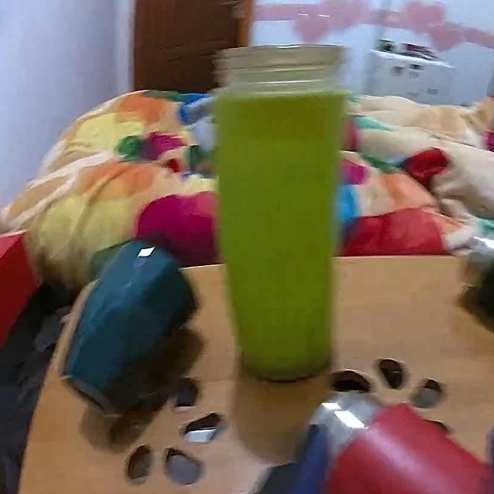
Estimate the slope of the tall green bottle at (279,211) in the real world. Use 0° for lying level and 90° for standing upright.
88 degrees
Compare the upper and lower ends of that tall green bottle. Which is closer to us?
upper
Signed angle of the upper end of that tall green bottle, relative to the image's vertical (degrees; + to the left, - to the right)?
1
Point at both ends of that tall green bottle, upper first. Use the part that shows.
(284,44) and (293,379)
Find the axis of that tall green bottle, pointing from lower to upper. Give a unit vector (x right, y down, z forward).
(-0.12, -0.85, -0.51)
